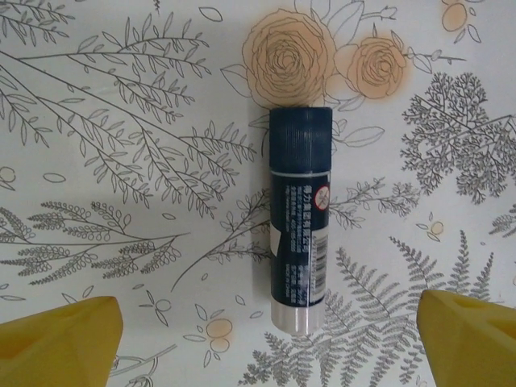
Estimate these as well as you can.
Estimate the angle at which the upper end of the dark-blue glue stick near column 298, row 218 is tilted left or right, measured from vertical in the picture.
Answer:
2° right
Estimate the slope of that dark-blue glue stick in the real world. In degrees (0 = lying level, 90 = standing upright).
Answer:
0°
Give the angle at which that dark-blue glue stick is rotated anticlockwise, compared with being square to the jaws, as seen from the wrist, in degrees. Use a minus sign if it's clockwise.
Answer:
-1
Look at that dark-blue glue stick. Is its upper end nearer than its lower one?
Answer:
yep
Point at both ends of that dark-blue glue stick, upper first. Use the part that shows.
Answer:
column 301, row 107 and column 295, row 334
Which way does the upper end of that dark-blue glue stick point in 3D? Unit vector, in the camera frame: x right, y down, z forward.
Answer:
x=0.00, y=-0.97, z=-0.25
